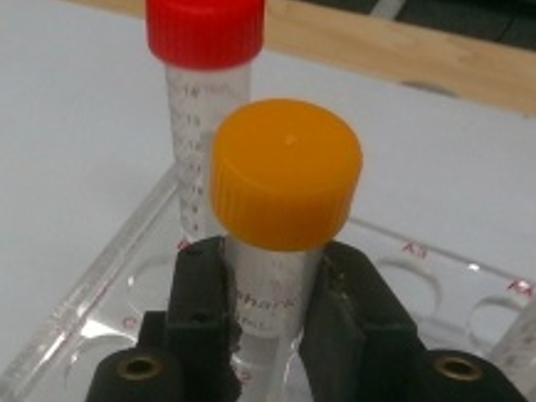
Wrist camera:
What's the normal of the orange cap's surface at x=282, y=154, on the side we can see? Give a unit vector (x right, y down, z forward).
(0.06, -0.64, -0.76)
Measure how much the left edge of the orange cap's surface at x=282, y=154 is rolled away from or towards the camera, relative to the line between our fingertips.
away by 1 degree
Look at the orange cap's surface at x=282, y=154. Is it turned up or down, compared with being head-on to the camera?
up
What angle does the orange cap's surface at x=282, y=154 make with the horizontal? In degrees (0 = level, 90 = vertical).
3 degrees
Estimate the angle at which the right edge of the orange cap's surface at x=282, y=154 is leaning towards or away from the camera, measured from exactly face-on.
away by 7 degrees
